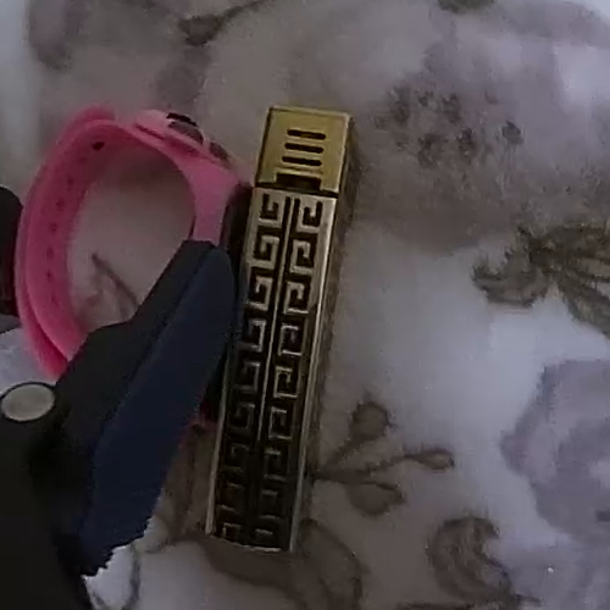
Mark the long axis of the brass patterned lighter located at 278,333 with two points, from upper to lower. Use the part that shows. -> 316,107 and 248,557
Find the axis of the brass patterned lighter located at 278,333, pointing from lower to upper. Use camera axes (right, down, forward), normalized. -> (0.16, -0.99, 0.06)
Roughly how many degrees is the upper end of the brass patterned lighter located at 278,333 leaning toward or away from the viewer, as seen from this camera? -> 1° away.
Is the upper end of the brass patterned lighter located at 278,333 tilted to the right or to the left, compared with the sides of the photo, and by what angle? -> 9° right.
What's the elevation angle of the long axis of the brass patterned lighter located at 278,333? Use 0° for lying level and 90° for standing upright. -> 0°.
